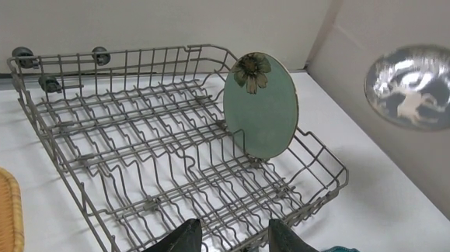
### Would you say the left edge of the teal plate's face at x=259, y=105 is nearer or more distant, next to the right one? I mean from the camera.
More distant

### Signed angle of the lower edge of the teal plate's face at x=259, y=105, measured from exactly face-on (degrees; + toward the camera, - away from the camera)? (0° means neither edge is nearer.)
-6

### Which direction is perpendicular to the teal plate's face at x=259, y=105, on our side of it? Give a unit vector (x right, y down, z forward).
x=-0.77, y=0.12, z=-0.62

